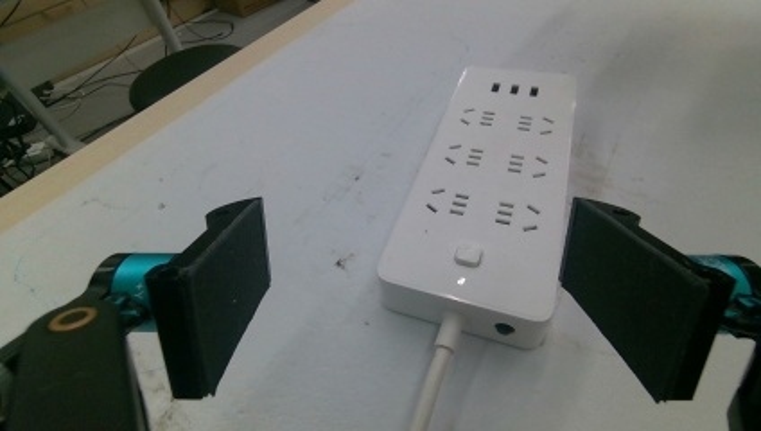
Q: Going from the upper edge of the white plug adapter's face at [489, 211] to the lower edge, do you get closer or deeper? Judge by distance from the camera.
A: closer
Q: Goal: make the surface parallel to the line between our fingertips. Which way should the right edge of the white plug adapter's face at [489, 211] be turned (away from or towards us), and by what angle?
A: turn it 6° away from us
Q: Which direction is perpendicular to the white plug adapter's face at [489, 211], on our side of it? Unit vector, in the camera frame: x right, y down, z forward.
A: (-0.10, -0.66, -0.75)
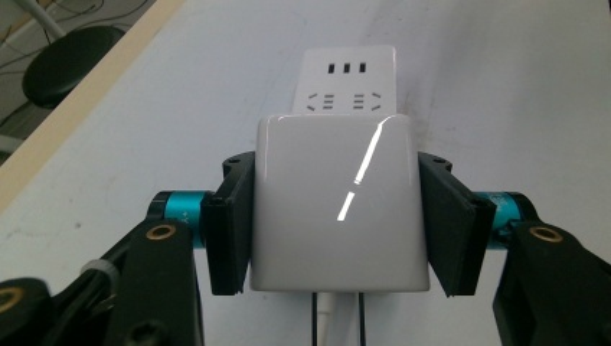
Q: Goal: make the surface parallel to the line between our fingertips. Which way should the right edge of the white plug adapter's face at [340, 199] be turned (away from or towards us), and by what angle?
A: turn it 2° away from us
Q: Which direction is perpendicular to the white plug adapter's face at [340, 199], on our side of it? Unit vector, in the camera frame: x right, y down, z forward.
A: (-0.03, -0.28, -0.96)
